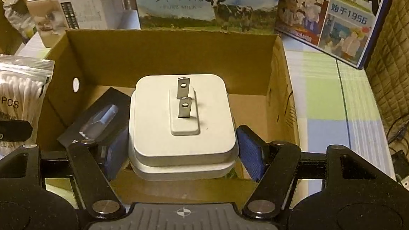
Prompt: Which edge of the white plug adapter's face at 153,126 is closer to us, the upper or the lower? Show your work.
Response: Normal (right, down, forward): (0.07, -0.54, -0.84)
Result: Lower

